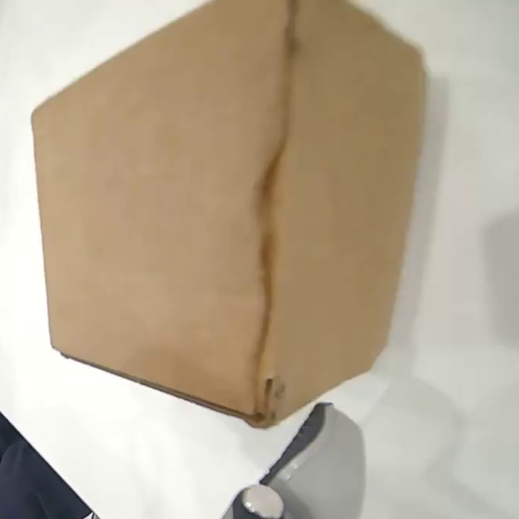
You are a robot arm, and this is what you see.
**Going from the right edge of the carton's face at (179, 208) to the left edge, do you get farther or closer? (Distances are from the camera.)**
farther

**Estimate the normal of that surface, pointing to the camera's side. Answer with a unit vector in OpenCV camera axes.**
(-0.47, 0.04, -0.88)

